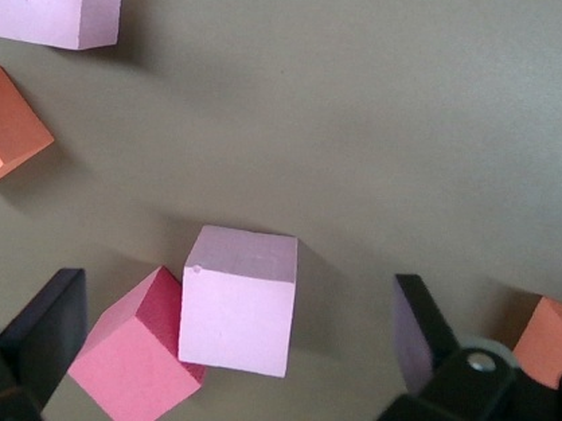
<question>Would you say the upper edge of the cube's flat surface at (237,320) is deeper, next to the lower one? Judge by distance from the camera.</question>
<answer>nope</answer>
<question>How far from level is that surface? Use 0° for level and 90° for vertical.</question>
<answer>1°</answer>
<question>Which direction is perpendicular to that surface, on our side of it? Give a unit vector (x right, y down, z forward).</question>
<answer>(-0.06, 0.34, -0.94)</answer>
